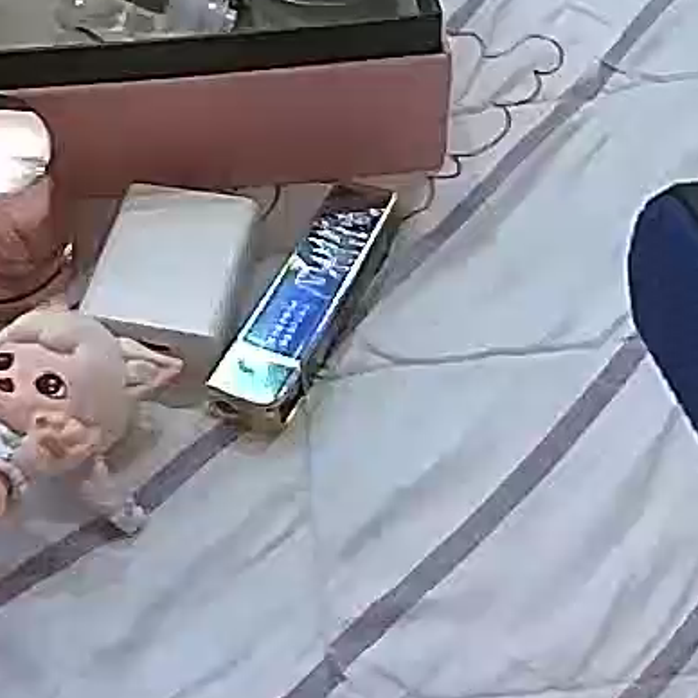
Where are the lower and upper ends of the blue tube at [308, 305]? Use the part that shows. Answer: [230, 421] and [382, 186]
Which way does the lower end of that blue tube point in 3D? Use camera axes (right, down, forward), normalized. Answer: (-0.43, 0.75, -0.50)
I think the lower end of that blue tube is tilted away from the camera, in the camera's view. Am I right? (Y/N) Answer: N
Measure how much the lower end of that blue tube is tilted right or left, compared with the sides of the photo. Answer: left by 33 degrees
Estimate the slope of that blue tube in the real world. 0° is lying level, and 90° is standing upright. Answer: 0 degrees
